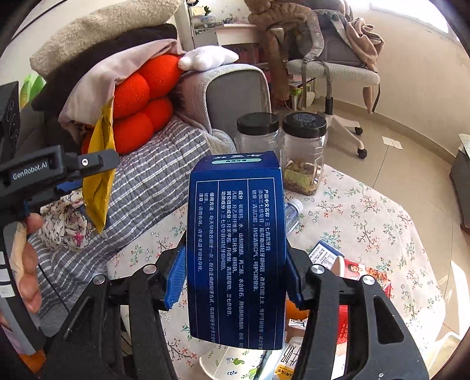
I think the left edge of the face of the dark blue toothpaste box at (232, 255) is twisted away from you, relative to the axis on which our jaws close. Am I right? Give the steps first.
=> Normal (right, down, forward): x=-0.15, y=-0.24, z=-0.96
Line between the fingertips: x=1.00, y=0.00, z=0.00
Result: Yes
